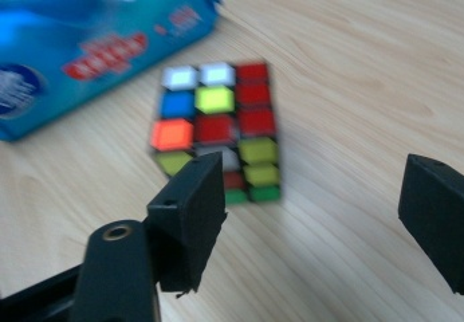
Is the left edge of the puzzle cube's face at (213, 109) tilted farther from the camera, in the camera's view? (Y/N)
Y
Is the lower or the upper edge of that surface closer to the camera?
lower
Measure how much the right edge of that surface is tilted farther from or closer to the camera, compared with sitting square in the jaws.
closer by 3 deg
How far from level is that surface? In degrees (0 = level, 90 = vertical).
1 deg
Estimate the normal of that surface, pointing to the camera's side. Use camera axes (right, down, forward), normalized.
x=-0.18, y=-0.56, z=-0.81
